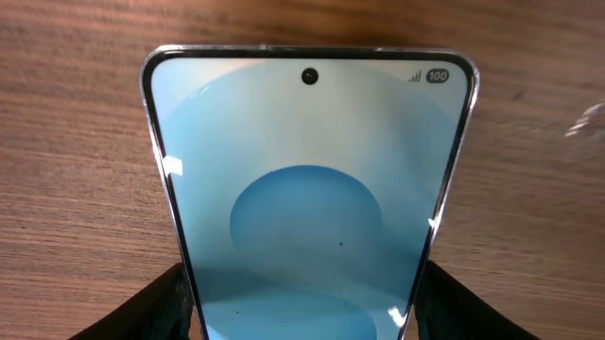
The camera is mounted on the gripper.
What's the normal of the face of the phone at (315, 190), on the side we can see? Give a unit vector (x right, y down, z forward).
[0.03, 0.43, -0.90]

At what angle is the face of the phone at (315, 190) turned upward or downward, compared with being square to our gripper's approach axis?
Up by 1°.

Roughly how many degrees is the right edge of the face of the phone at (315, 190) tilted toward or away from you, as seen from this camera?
Away by 4°.

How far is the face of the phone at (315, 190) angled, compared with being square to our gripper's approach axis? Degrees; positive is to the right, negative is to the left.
2

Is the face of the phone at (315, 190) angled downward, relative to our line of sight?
Yes.

